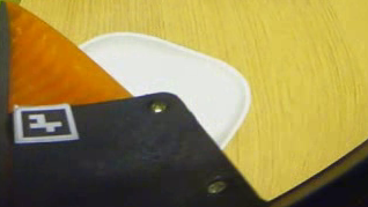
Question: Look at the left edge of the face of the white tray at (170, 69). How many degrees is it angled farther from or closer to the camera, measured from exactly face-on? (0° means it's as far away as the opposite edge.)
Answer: Closer by 13°

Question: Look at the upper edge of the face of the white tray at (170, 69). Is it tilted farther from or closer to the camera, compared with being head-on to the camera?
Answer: Farther

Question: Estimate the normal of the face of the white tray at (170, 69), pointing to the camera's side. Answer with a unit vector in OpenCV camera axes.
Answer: (0.24, -0.33, -0.91)

